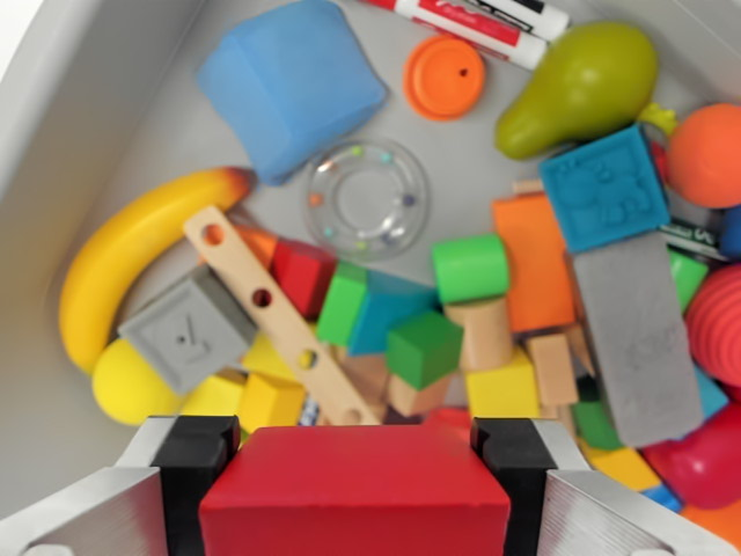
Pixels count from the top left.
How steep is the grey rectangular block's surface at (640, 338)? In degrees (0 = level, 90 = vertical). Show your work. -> Normal (right, down, forward): x=-0.04, y=0.22, z=-0.97
Up: x=0.01, y=0.29, z=-0.96
Result: 5°.
